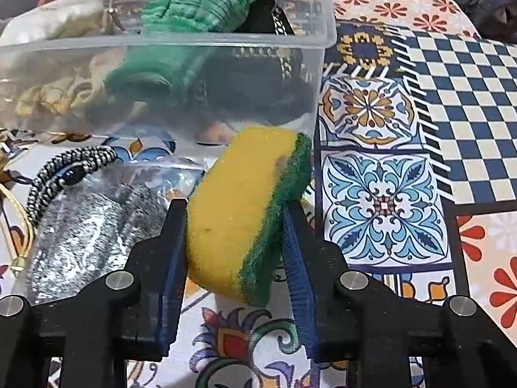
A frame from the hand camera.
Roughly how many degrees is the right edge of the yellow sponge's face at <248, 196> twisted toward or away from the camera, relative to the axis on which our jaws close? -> toward by 10°
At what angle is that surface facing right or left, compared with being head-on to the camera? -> left by 9°
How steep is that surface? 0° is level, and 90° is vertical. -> 4°
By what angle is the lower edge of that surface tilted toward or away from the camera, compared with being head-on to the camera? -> toward by 32°
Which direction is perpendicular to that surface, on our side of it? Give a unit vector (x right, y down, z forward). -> x=-0.11, y=-0.54, z=-0.84
